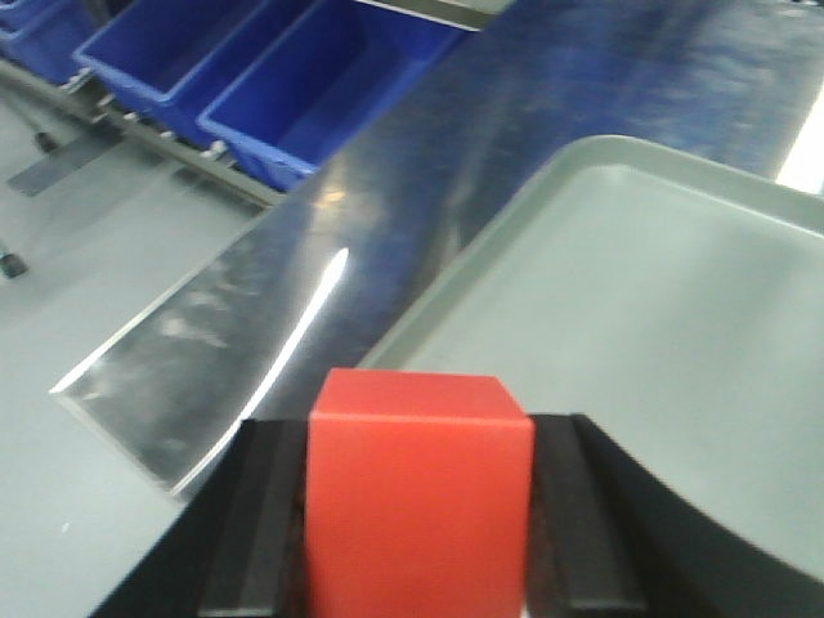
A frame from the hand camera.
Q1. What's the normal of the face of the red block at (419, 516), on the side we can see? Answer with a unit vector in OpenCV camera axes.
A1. x=0.11, y=0.18, z=-0.98

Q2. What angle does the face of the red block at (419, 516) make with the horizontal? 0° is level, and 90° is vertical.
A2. 49 degrees

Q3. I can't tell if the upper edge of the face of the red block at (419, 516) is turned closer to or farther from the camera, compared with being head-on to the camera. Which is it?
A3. closer to the camera

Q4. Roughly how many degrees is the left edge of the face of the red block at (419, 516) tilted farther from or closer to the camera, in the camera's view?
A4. closer to the camera by 8 degrees

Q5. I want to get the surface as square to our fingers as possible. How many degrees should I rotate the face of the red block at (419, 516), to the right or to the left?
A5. turn it to the left by 6 degrees

